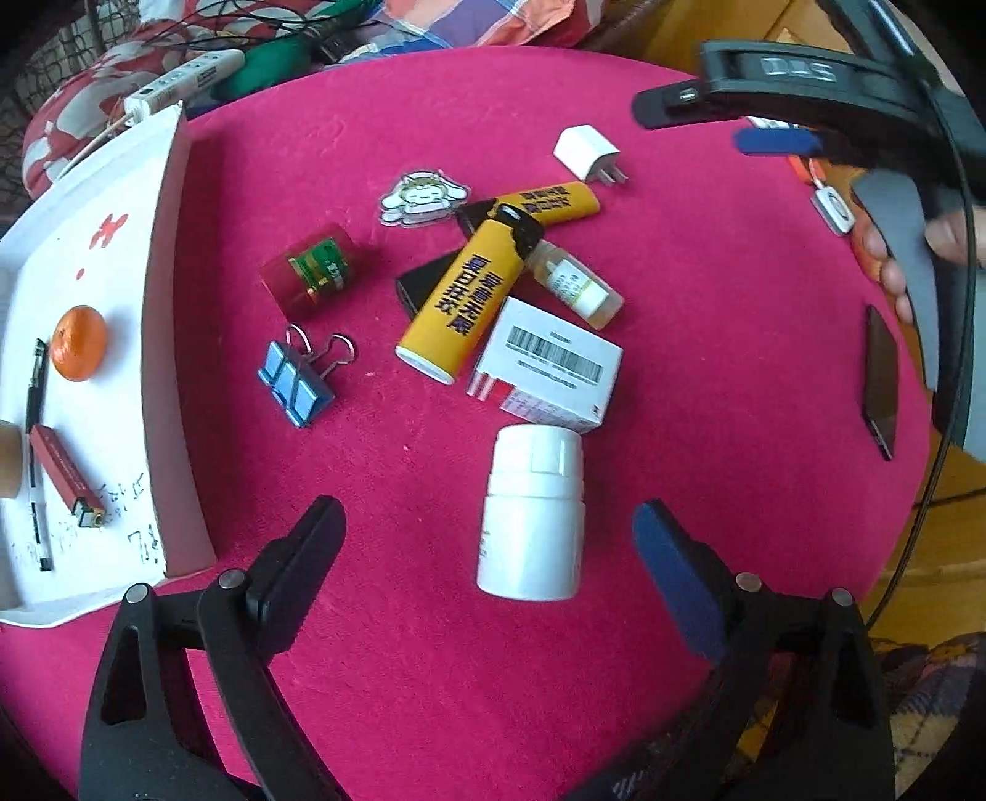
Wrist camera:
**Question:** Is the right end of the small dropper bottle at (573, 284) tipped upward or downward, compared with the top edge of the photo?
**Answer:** down

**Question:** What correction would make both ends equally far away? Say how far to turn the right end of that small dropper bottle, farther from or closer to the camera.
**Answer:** turn it farther from the camera by 5 deg

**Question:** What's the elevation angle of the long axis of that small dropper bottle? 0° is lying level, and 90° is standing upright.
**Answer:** 0 deg

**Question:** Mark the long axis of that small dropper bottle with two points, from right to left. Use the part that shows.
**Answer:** (612, 318) and (533, 251)

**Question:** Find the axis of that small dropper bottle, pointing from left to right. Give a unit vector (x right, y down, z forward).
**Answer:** x=0.75, y=0.66, z=-0.04

